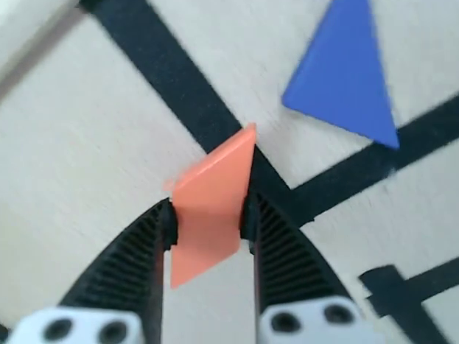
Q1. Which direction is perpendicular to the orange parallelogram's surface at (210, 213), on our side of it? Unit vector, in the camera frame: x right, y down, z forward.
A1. x=0.10, y=0.51, z=-0.85

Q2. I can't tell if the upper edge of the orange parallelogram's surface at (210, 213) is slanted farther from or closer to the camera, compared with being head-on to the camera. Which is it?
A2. closer

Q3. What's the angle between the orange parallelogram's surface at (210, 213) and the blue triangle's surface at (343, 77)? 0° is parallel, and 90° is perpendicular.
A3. 9°

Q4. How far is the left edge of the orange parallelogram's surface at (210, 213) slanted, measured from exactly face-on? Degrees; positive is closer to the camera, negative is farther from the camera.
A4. 4

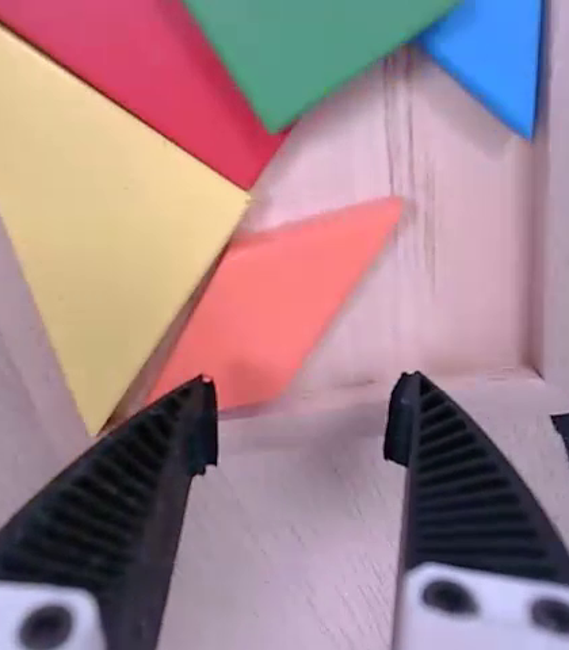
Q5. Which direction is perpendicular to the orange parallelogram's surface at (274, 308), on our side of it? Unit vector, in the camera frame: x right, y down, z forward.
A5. x=0.01, y=0.46, z=-0.89

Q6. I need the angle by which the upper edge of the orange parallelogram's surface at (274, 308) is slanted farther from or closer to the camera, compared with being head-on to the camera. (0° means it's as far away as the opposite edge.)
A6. closer by 26°

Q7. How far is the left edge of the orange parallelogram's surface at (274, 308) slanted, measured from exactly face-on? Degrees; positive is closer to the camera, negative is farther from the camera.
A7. 0

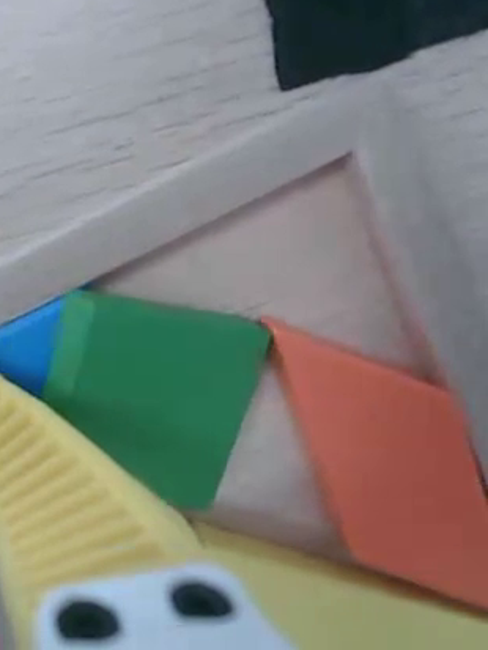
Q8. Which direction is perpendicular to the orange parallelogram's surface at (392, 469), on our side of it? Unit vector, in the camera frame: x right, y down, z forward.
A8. x=0.34, y=0.27, z=-0.90

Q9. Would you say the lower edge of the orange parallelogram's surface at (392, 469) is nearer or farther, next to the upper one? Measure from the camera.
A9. farther

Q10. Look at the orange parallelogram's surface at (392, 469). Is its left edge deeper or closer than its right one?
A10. closer

